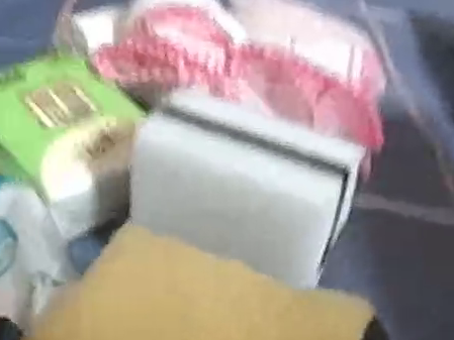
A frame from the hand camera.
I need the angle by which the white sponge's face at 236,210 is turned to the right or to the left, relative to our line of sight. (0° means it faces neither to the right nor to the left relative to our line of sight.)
16° left.
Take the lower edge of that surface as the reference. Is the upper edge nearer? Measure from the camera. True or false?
True.
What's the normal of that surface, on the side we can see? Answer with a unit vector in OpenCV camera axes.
[-0.25, 0.49, -0.84]
